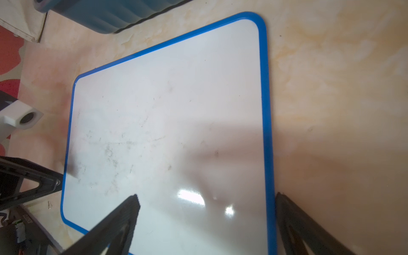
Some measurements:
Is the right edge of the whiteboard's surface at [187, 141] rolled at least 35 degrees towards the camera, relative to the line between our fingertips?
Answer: No
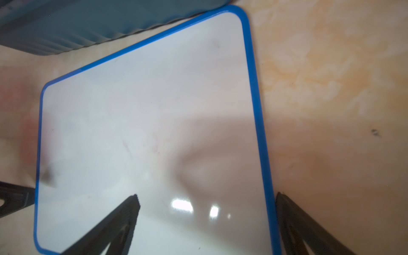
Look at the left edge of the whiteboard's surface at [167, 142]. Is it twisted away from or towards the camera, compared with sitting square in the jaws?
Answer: Away
